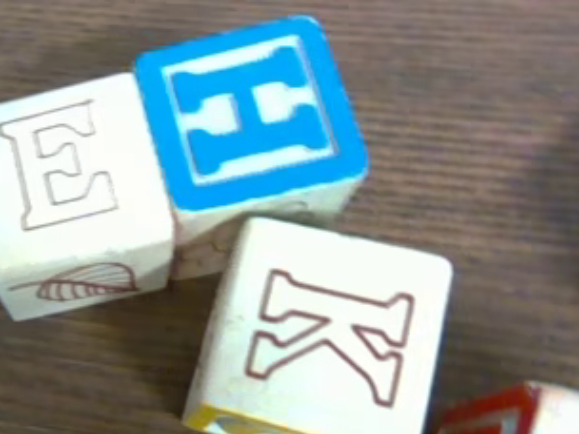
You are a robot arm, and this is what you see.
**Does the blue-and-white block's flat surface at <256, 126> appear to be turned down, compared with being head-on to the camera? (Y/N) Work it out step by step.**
Normal (right, down, forward): (0.21, -0.41, -0.89)
Result: N

